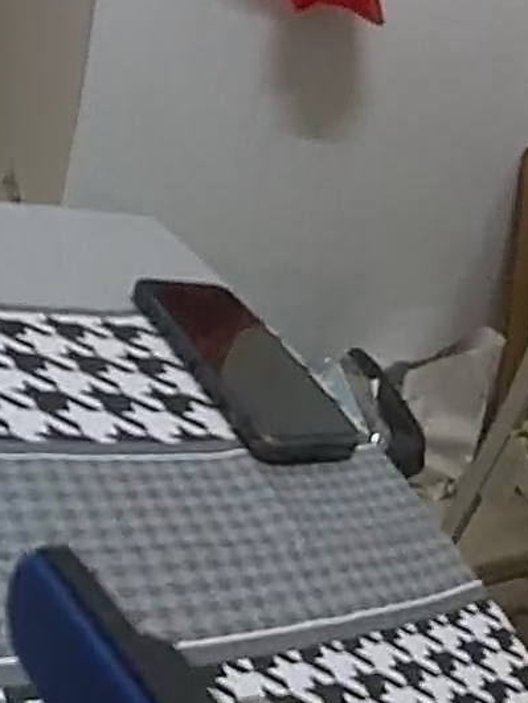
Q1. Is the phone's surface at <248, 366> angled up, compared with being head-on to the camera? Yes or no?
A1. Yes

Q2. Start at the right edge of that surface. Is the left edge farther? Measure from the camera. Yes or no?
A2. No

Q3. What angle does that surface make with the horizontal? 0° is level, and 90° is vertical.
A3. 1°

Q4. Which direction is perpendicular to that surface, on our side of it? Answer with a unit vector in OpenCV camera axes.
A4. x=0.35, y=-0.85, z=-0.40

